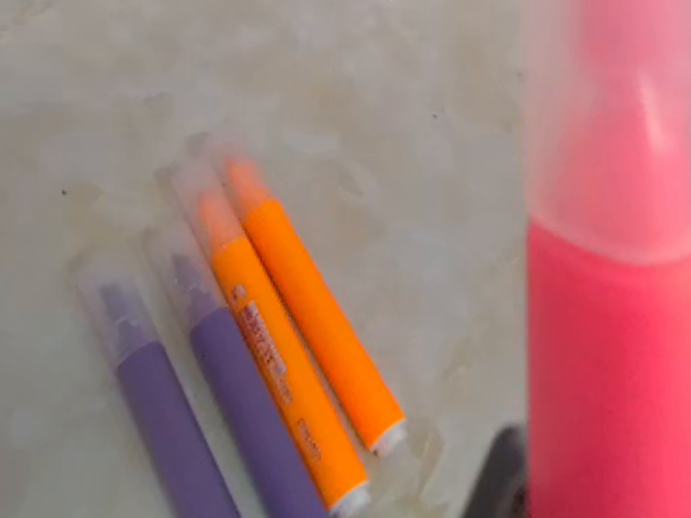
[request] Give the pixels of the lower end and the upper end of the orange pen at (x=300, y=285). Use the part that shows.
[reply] (x=393, y=449) and (x=211, y=127)
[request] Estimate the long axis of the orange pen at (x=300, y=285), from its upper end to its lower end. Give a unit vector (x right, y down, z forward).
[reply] x=0.52, y=0.79, z=-0.32
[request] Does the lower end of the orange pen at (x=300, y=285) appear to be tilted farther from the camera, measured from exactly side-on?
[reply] No
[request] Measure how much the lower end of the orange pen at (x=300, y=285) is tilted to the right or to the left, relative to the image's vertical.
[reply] Right by 29 degrees
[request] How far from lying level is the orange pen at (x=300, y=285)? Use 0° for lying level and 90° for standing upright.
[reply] 2 degrees
